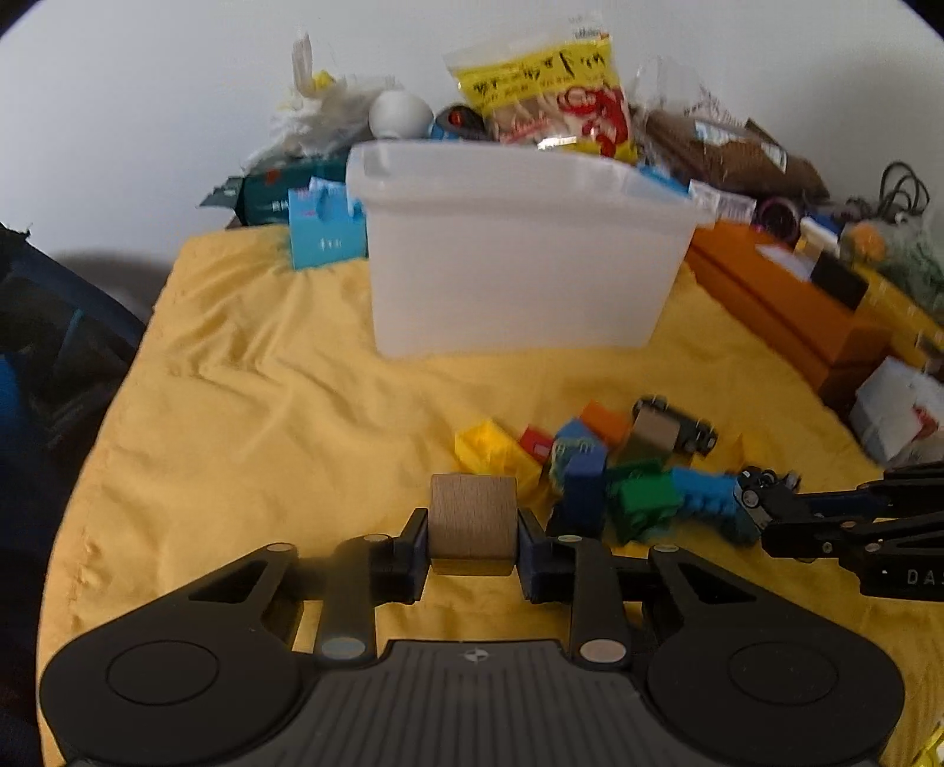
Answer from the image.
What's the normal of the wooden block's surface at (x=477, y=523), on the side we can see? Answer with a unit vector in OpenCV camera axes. [-0.01, -0.62, -0.78]
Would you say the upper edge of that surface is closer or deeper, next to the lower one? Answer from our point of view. deeper
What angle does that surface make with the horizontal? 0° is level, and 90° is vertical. 14 degrees
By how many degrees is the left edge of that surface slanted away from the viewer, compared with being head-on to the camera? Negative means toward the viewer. 0
